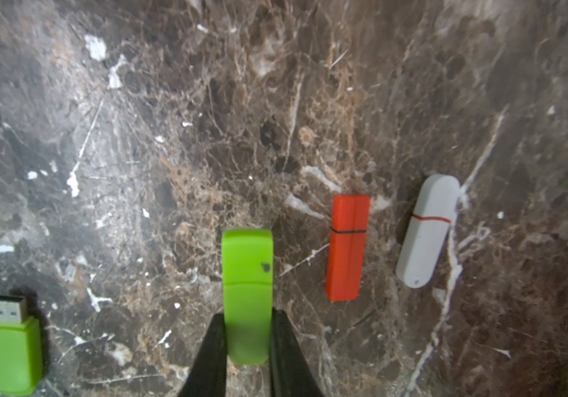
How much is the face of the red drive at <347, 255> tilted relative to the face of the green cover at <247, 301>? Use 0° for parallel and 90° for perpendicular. 4 deg
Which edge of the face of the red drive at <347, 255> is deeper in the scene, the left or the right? Right
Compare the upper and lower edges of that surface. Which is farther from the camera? Lower
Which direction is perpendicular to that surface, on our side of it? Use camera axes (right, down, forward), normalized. (0.20, 0.24, -0.95)
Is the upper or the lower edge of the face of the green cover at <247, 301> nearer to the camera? Upper
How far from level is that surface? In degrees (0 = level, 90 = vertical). 4 deg
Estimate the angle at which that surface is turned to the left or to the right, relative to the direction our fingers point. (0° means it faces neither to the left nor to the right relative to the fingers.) 3 deg right
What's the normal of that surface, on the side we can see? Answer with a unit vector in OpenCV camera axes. (0.18, 0.31, -0.93)
